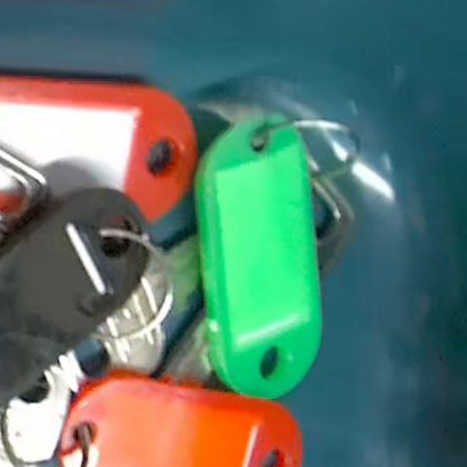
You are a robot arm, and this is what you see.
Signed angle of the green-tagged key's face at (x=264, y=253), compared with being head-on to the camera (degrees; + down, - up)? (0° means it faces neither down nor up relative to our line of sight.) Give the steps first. Normal (right, down, forward): [0.64, 0.12, -0.76]
Result: 10
